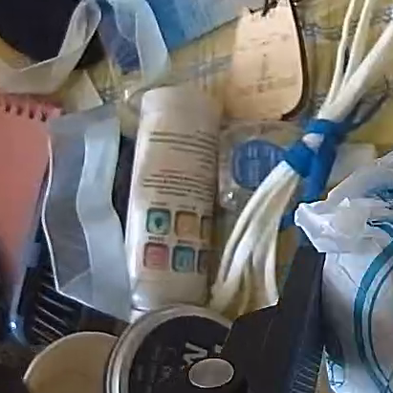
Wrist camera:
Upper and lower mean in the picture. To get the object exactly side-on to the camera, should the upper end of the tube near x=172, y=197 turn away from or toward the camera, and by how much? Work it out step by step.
Ends: upper x=182, y=81; lower x=169, y=314
Axis, lower to upper (right, down, forward): x=0.06, y=-0.99, z=0.13
Result: Turn it 8 deg toward the camera

